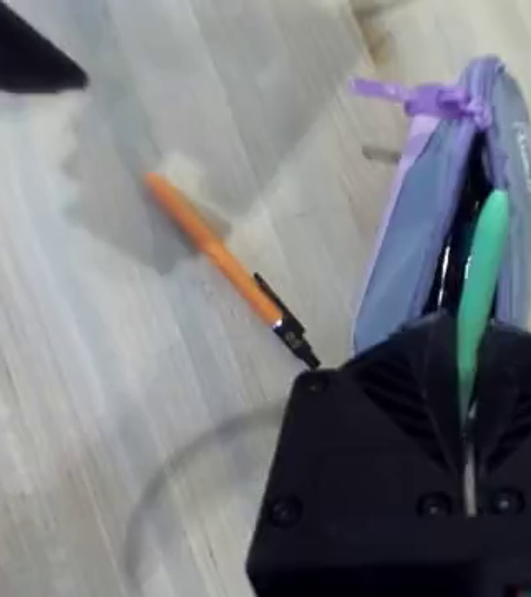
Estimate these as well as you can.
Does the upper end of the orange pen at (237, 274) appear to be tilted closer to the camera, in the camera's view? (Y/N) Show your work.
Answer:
Ends: upper (147, 175); lower (319, 363)
Axis, lower to upper (right, down, forward): x=-0.64, y=-0.74, z=0.20
Result: N
